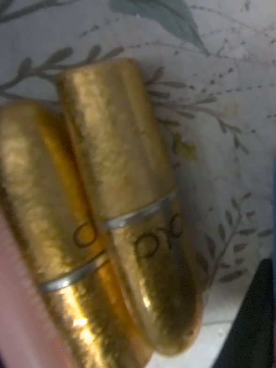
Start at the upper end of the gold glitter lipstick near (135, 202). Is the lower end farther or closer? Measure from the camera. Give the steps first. Ends: lower (180, 353); upper (95, 63)
Axis, upper to lower (right, down, forward): (0.31, 0.93, 0.22)
Result: Farther
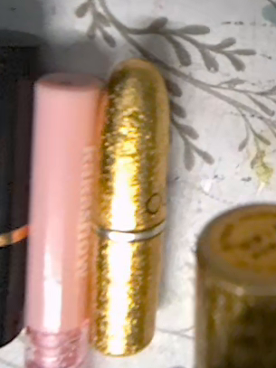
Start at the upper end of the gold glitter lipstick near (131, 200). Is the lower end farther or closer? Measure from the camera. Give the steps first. Ends: lower (123, 355); upper (139, 59)
Axis, upper to lower (right, down, forward): (-0.04, 0.93, 0.37)
Result: Farther
